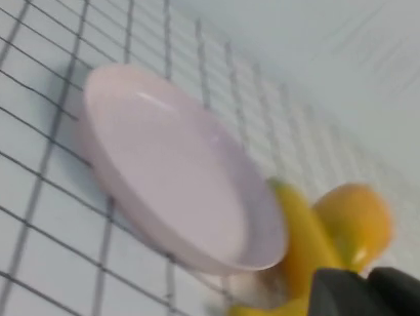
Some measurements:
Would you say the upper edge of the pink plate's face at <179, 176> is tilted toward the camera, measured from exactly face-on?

no

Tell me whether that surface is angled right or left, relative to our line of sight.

right

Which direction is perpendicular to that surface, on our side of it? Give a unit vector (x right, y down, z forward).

x=0.66, y=-0.63, z=-0.41

